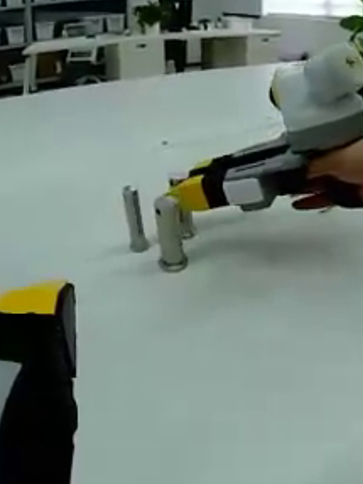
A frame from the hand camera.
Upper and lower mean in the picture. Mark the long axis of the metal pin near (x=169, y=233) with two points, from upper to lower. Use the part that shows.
(x=166, y=196) and (x=173, y=271)
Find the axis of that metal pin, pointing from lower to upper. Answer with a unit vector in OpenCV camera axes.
(-0.06, -0.81, -0.58)
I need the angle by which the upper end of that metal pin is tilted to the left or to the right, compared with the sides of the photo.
to the left by 6 degrees
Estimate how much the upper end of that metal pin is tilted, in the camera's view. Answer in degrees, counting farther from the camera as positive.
-34
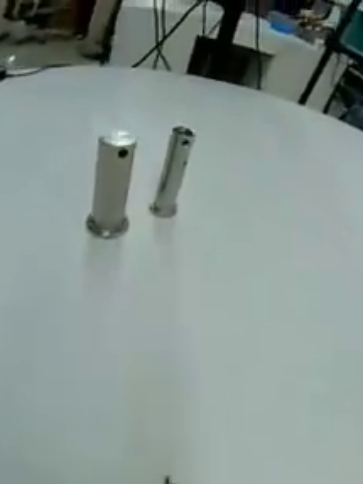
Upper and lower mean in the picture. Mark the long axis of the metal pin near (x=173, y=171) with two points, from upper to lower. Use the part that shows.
(x=185, y=127) and (x=161, y=217)
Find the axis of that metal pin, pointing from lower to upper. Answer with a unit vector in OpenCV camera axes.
(0.22, -0.72, -0.66)
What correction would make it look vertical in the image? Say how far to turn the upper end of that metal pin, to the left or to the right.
turn it to the left by 15 degrees
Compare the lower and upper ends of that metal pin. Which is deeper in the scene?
the lower end
